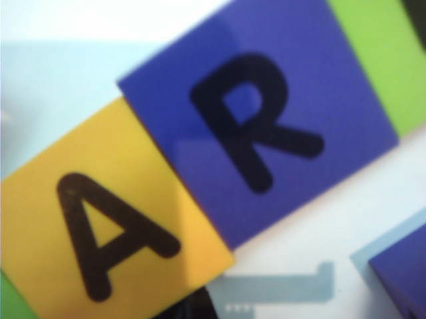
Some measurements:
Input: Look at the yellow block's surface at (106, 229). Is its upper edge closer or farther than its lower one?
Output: closer
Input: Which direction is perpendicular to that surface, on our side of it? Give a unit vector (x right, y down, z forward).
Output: (0.01, 0.16, -0.99)
